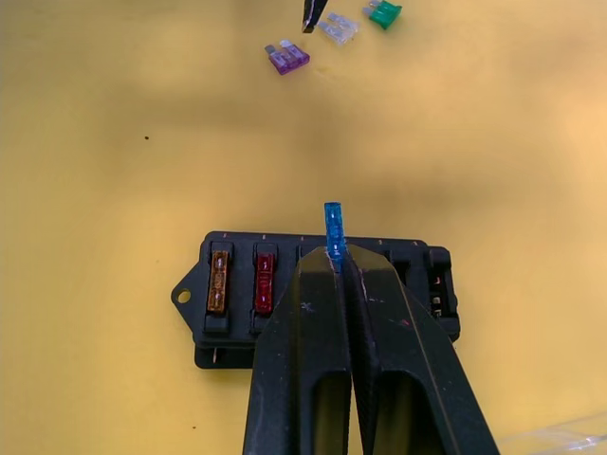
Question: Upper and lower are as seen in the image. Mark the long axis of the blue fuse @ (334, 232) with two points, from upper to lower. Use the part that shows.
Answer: (331, 202) and (338, 263)

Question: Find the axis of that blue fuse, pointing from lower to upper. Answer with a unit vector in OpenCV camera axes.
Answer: [-0.01, -0.68, 0.73]

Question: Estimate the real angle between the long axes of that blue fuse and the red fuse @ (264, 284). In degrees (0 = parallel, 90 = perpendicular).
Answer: 26 degrees

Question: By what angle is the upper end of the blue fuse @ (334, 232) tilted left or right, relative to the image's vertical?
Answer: 6 degrees left

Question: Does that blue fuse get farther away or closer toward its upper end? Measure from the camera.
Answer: farther away

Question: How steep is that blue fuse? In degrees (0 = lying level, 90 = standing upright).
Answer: 26 degrees

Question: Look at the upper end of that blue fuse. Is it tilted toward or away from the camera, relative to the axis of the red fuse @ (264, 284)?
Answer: away from the camera

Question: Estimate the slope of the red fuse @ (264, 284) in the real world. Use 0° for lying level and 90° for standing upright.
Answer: 0 degrees

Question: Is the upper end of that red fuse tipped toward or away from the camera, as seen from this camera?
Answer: away from the camera

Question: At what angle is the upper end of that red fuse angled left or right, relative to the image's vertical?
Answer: 2 degrees right

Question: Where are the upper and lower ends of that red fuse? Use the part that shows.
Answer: (265, 253) and (263, 315)

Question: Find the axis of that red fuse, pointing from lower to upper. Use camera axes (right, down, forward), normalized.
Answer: [0.00, -0.94, 0.35]

